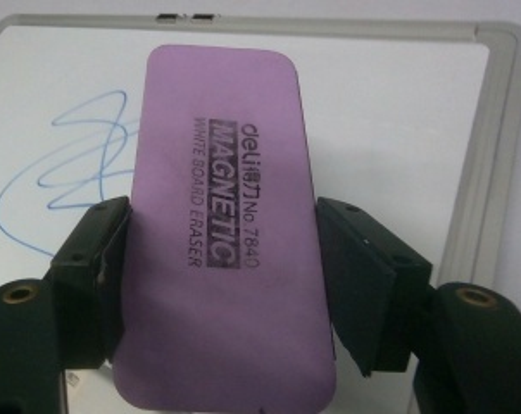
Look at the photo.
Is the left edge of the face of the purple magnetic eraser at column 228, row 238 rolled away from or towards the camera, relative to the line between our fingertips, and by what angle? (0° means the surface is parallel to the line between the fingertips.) 0 degrees.
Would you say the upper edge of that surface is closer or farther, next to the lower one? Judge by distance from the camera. Farther.
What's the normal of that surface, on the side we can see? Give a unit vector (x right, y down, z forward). x=0.20, y=-0.40, z=-0.89
